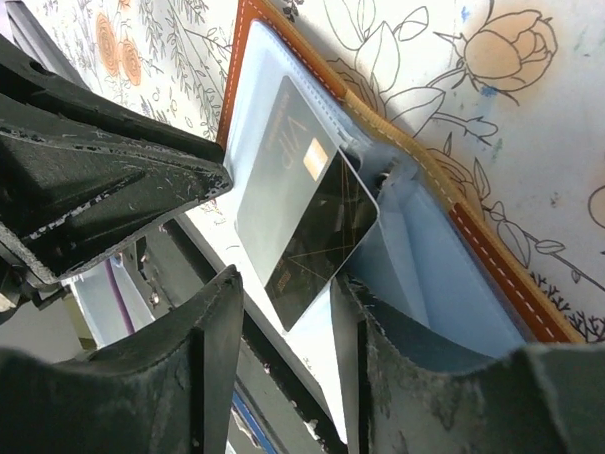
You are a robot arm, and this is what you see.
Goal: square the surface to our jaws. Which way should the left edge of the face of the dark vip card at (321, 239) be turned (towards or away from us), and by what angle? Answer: turn it 58° towards us
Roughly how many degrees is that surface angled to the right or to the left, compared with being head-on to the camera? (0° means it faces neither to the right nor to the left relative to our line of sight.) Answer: 57° left
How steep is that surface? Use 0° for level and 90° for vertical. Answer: 7°
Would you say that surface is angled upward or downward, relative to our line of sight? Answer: down
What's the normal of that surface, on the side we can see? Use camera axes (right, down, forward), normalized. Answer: [-0.83, 0.23, -0.50]
